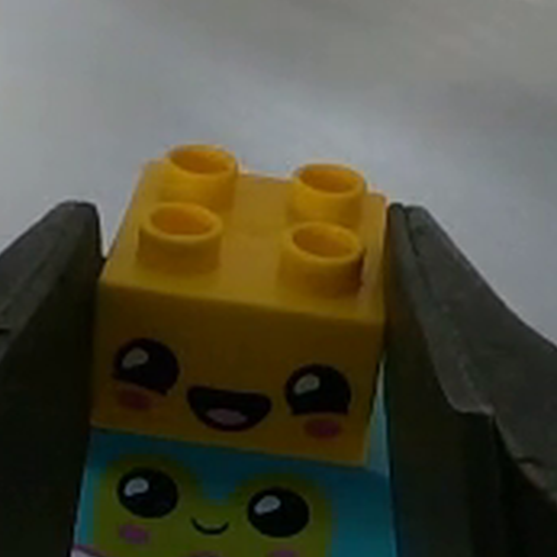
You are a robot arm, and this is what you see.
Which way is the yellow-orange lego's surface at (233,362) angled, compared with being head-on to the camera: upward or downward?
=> downward
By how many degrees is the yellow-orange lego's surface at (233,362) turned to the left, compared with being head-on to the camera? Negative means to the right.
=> 7
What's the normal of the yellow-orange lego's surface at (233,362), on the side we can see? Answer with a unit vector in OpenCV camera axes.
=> x=-0.07, y=0.50, z=-0.86
